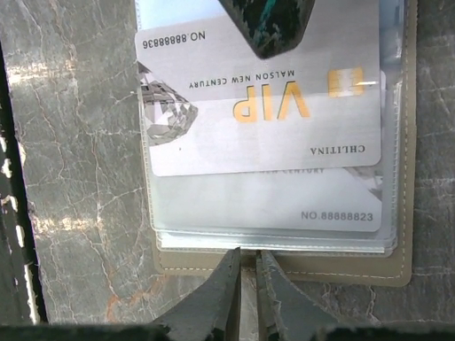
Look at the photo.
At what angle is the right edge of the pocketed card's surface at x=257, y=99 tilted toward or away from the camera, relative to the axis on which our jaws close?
15 deg toward

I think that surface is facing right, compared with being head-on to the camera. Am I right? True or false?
false

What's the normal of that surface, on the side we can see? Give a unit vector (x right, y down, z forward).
[-0.33, 0.06, -0.94]

